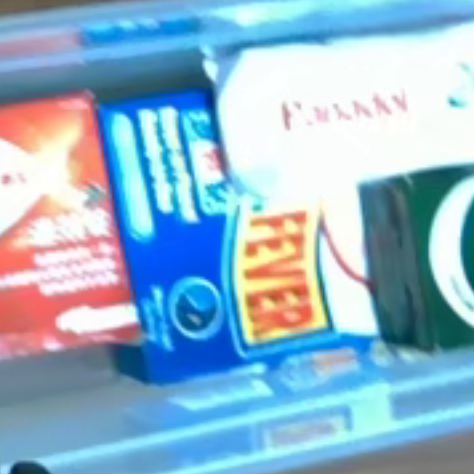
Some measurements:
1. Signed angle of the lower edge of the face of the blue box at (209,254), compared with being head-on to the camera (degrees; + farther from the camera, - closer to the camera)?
-1
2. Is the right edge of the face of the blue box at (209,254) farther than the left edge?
yes
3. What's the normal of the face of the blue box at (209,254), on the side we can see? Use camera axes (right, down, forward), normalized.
(0.56, -0.03, -0.83)
